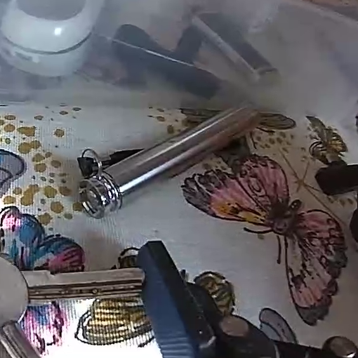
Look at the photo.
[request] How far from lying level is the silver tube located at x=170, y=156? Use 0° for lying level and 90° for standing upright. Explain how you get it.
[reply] Ends: right x=258, y=111; left x=80, y=200
Axis, left to right (right, down, forward): [0.65, -0.36, 0.67]
Up: [0.39, -0.60, -0.70]
Result: 1 degree
